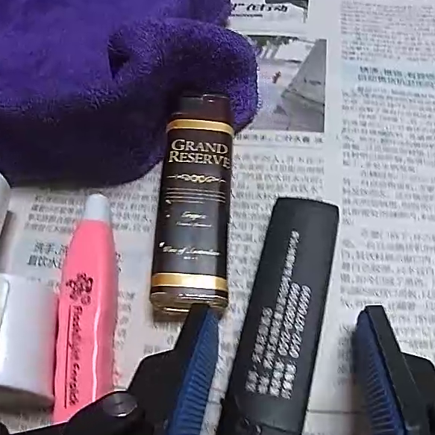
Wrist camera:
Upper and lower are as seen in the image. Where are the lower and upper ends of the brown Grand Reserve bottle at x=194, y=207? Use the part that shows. x=189, y=321 and x=204, y=93
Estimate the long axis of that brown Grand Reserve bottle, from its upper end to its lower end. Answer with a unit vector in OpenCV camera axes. (-0.03, 0.90, -0.43)
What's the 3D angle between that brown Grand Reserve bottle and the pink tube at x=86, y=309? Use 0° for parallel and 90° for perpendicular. 9 degrees
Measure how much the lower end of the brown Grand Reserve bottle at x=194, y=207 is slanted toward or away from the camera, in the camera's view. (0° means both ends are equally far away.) 28 degrees toward
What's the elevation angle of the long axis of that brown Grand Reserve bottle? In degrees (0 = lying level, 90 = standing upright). 6 degrees
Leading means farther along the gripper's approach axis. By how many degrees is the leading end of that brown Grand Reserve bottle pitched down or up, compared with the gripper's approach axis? 48 degrees up
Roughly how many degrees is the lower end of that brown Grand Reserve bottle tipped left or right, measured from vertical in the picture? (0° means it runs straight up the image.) 4 degrees left
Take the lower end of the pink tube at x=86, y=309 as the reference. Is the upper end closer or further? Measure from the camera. further
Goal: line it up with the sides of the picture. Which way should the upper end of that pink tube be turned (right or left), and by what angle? turn it 4 degrees left
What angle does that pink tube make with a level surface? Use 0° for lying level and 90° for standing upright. 1 degree
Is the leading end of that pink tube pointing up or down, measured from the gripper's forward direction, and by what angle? 41 degrees up
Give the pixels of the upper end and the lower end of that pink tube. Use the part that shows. x=98, y=193 and x=83, y=425
